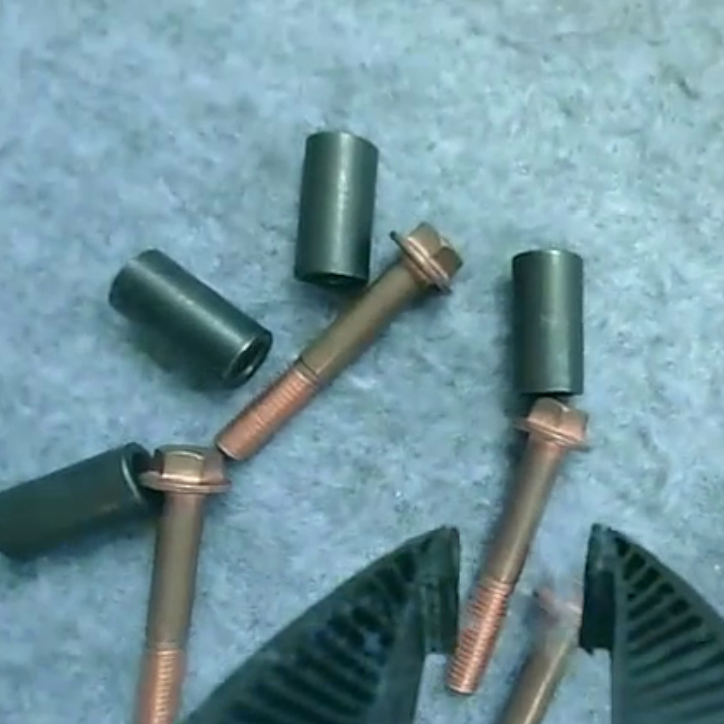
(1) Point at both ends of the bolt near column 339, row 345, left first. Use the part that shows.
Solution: column 225, row 454 and column 447, row 241
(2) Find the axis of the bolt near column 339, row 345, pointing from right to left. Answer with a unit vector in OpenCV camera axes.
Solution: x=-0.71, y=0.69, z=0.13
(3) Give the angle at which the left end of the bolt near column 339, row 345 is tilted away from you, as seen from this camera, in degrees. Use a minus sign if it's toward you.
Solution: 8
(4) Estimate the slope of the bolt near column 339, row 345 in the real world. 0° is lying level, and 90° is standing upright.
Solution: 6 degrees
